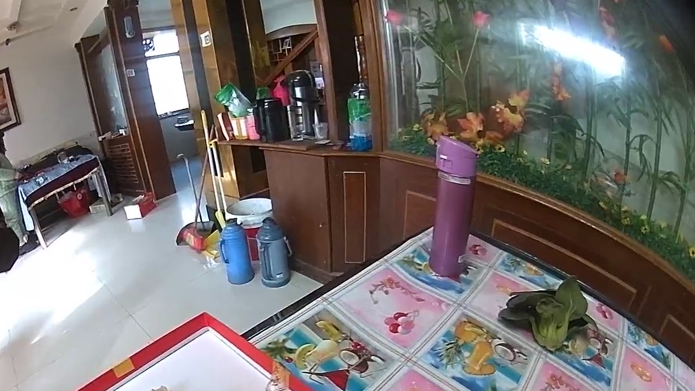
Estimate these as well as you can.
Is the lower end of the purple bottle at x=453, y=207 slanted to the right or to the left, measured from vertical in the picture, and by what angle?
To the left by 5 degrees

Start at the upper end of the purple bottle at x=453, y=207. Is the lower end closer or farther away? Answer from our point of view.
Farther away

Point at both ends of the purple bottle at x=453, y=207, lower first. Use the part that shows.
x=445, y=276 and x=457, y=138

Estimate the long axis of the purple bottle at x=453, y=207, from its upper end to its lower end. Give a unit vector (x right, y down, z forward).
x=0.04, y=0.94, z=0.33

